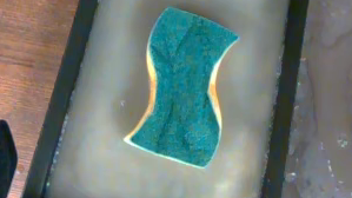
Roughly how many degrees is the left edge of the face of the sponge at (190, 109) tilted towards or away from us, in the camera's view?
Away by 6 degrees
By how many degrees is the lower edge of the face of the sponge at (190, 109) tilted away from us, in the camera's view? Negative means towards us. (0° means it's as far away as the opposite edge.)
-5
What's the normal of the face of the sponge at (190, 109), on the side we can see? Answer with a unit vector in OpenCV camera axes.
[-0.14, -0.12, -0.98]
